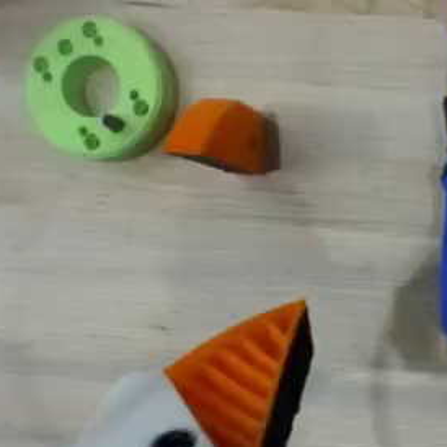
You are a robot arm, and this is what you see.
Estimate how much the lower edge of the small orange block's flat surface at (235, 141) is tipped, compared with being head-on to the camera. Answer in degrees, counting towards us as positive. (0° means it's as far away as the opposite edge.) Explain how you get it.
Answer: Normal (right, down, forward): [0.92, 0.05, -0.40]
Result: -3
